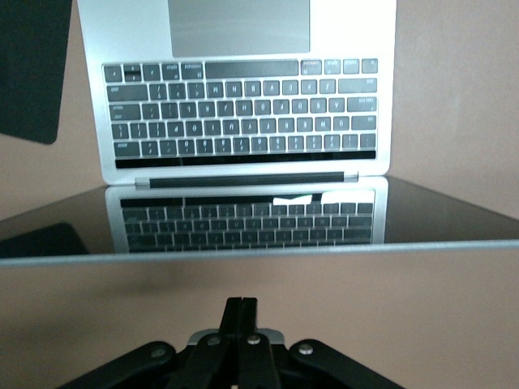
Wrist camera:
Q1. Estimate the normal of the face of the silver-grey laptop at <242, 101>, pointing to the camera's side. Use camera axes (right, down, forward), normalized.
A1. (0.02, 0.19, -0.98)

